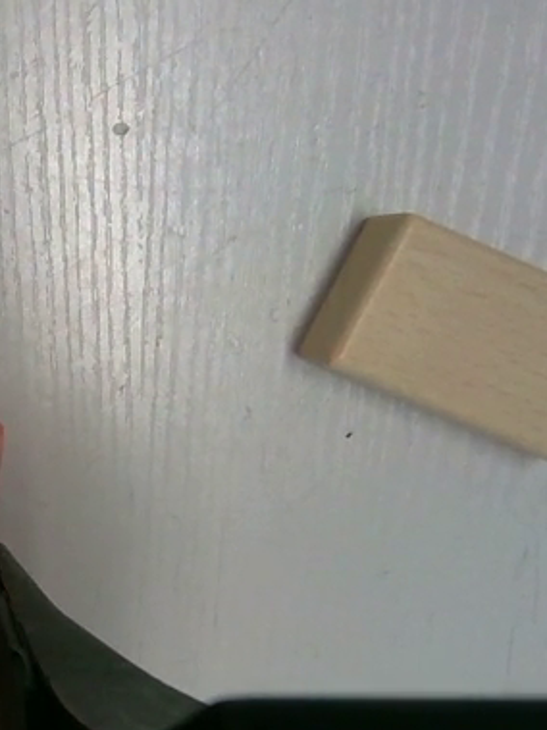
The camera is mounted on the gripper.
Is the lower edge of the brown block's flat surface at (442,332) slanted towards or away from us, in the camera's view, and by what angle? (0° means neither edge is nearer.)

8° away

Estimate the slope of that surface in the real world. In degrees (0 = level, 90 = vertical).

1°

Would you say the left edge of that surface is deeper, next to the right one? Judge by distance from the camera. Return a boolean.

False

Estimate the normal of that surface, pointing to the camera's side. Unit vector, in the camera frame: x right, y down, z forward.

x=0.38, y=0.14, z=-0.92

